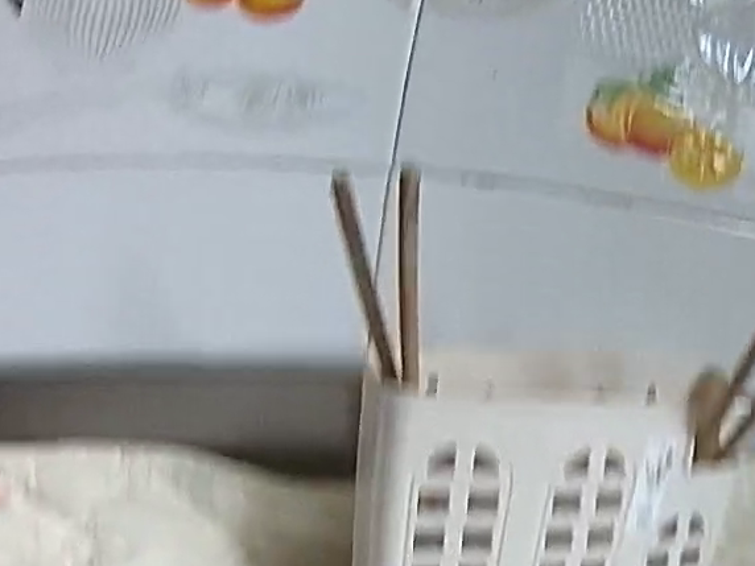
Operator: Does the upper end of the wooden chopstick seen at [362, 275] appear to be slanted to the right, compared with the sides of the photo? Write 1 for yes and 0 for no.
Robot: 0
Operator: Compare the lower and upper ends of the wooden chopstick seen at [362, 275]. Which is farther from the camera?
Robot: lower
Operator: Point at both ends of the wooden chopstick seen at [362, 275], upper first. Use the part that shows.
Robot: [336, 170] and [391, 380]
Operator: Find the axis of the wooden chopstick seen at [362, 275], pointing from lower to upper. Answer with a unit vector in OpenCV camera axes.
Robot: [-0.24, -0.87, -0.43]
